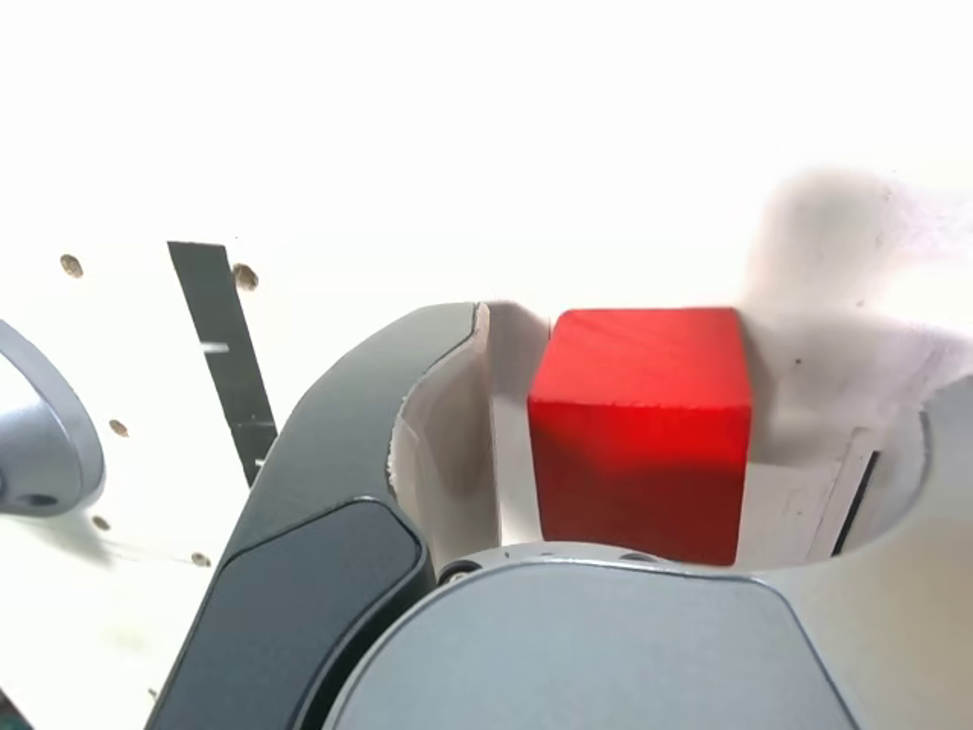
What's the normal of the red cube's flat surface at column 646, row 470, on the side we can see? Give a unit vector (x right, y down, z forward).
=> [-0.26, 0.47, -0.84]
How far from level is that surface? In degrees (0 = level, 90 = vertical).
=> 3 degrees.
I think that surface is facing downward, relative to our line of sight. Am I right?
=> Yes.
